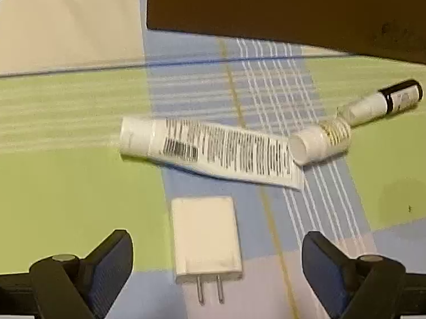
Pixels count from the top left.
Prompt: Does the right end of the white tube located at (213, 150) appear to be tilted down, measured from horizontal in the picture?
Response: Yes

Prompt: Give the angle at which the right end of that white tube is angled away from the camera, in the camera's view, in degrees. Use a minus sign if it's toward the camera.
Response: 16

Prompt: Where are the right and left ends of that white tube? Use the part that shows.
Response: (306, 167) and (119, 133)

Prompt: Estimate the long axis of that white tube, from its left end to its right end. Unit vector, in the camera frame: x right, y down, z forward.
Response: x=0.95, y=0.17, z=0.27

